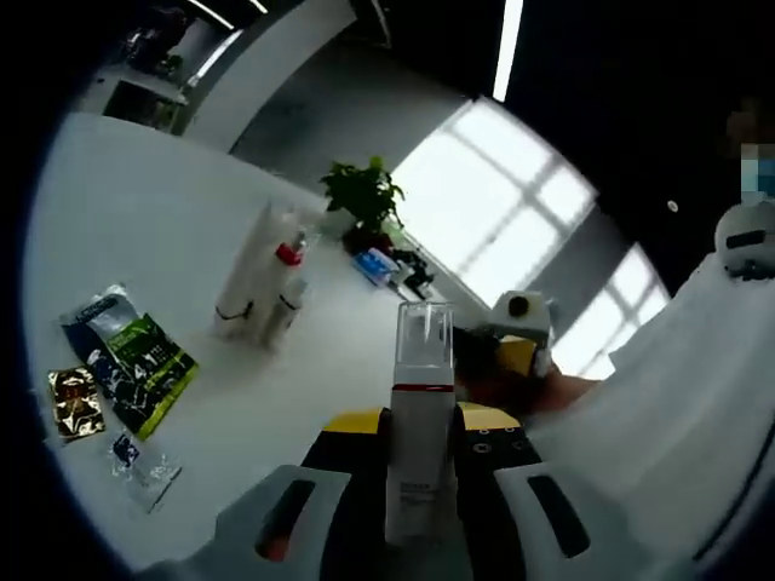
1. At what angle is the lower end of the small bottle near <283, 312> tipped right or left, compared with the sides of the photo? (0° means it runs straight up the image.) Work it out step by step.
Ends: lower <266, 347>; upper <302, 278>
Result: 28° left
